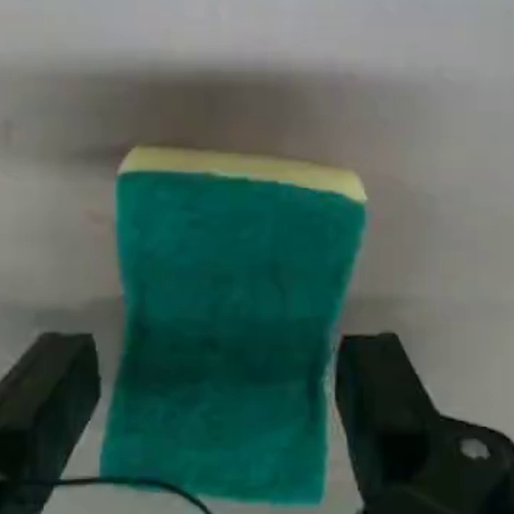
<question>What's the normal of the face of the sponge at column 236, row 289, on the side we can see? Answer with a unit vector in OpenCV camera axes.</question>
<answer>(0.00, 0.44, -0.90)</answer>
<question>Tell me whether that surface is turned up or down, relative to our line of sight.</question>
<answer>Down</answer>
